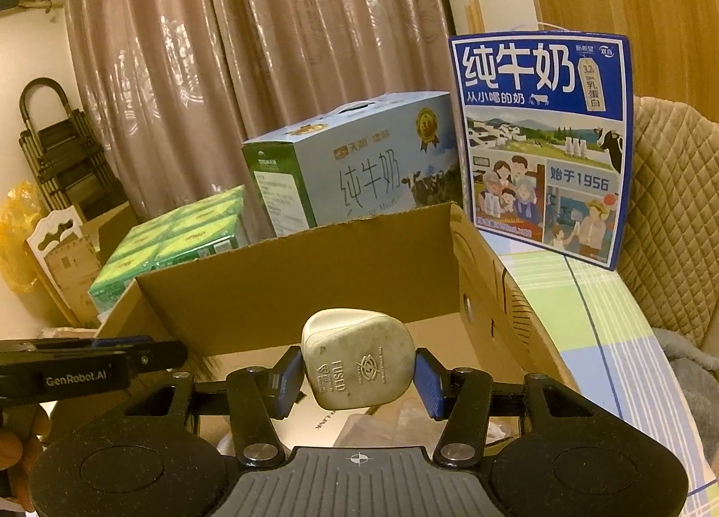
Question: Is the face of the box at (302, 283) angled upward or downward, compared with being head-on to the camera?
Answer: downward

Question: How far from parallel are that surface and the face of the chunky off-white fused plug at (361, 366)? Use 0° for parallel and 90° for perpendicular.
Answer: 30°

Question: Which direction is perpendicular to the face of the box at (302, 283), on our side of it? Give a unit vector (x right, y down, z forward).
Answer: (0.06, 0.53, -0.85)

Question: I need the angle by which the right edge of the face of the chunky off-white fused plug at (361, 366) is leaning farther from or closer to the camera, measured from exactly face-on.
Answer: farther from the camera by 7°

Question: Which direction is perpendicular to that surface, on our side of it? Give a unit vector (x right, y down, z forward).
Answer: (0.11, 0.04, -0.99)

